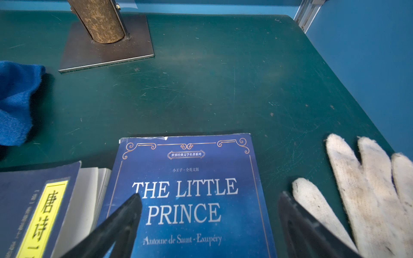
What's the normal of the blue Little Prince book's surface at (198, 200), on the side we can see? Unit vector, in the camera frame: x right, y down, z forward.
[0.08, -0.53, -0.84]
